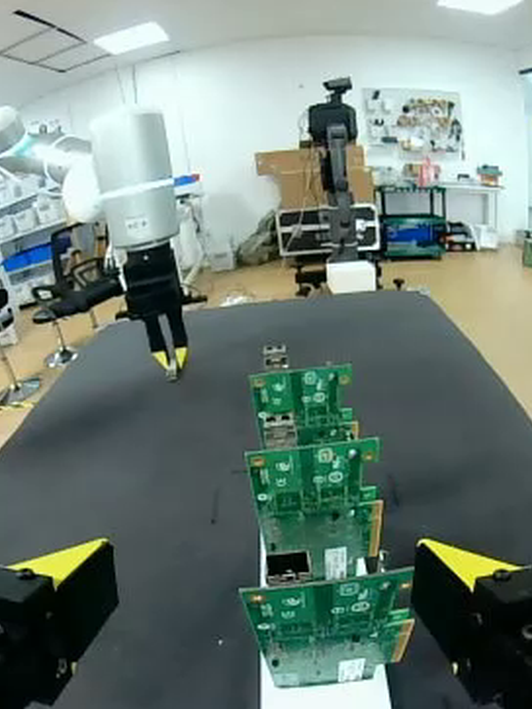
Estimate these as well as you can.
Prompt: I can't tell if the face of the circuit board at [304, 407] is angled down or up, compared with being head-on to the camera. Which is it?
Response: down

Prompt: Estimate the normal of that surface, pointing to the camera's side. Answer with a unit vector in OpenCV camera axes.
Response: (-0.02, 0.46, -0.89)

